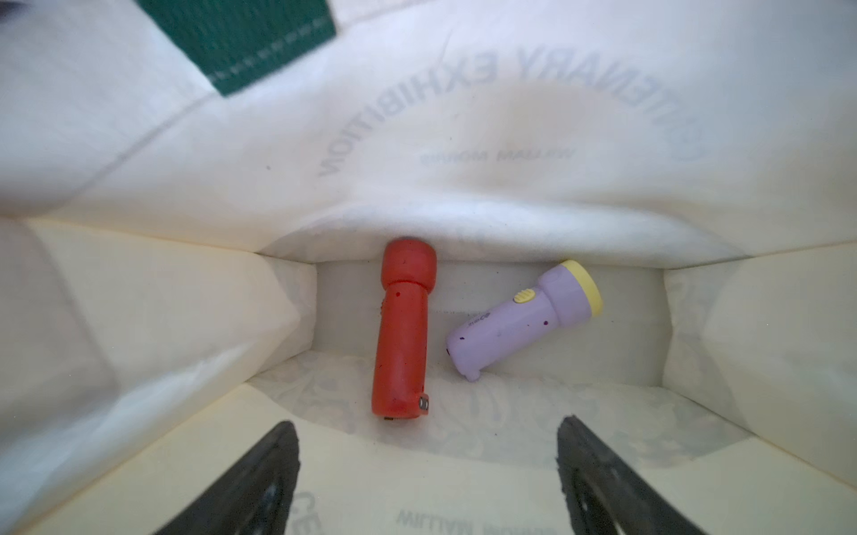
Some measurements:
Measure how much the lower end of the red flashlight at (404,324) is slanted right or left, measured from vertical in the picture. Left by 5 degrees
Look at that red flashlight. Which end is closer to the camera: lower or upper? Lower
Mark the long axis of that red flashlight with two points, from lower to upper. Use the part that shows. (396,420) and (411,238)
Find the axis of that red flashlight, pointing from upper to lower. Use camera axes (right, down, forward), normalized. x=-0.06, y=0.93, z=-0.36
